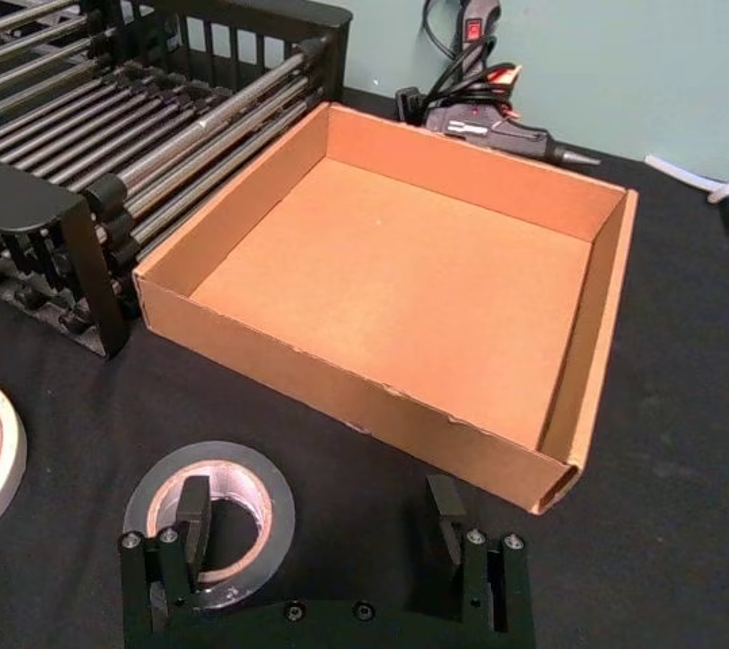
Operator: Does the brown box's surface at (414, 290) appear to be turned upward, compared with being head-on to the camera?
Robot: yes
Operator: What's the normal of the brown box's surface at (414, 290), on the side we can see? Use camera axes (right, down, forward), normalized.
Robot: (0.12, -0.67, -0.73)
